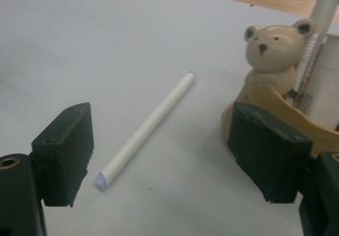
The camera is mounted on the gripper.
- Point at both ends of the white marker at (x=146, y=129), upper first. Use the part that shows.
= (x=194, y=73) and (x=97, y=185)
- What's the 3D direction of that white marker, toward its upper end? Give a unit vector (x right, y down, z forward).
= (0.57, -0.69, 0.45)
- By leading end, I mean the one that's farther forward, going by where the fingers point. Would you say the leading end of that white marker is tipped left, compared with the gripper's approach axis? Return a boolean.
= False
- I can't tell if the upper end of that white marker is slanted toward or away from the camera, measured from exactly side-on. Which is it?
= Away.
